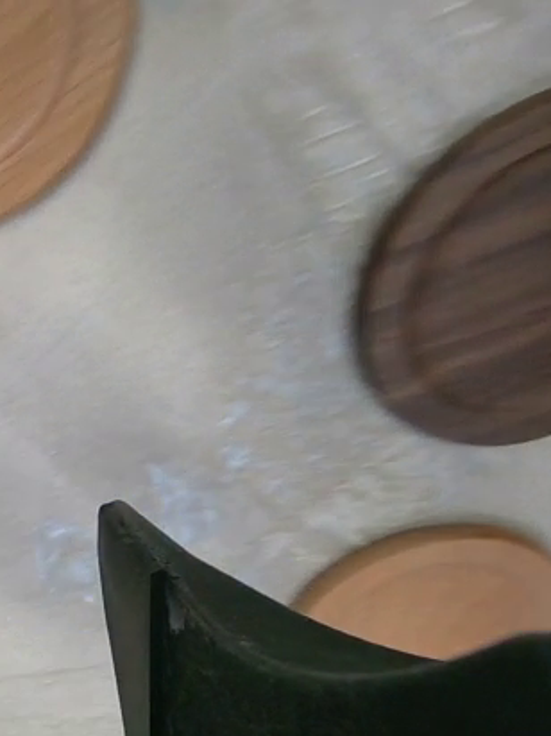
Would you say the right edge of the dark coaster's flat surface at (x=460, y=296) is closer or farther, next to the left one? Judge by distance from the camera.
farther
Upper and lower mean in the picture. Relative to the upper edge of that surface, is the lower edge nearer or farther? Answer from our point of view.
farther
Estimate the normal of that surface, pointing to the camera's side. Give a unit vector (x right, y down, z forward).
x=0.35, y=0.42, z=-0.84
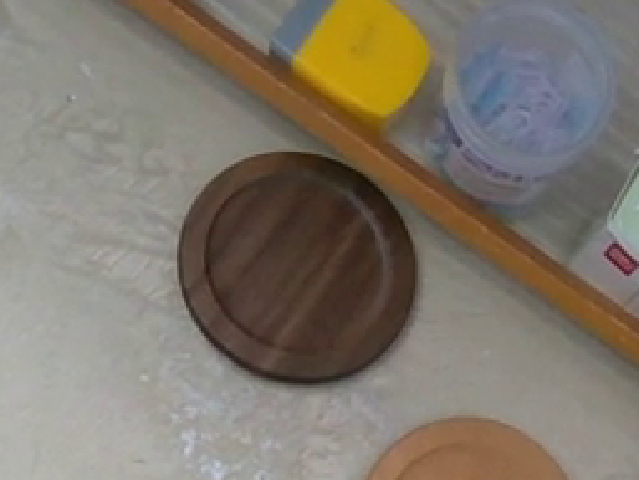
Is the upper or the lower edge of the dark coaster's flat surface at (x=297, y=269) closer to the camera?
lower
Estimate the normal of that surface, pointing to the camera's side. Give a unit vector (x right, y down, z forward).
x=0.14, y=-0.44, z=-0.89
